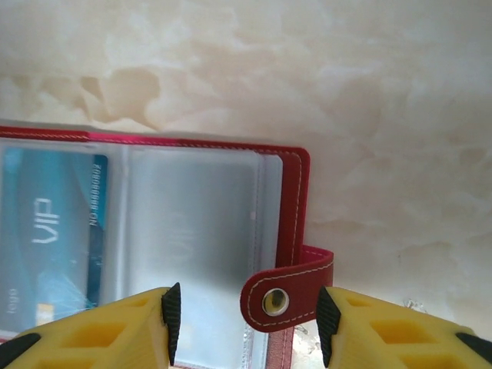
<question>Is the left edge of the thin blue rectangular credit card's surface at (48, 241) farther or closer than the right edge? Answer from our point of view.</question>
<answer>farther</answer>
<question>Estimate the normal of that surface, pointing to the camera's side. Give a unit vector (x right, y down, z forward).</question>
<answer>[-0.14, 0.01, -0.99]</answer>
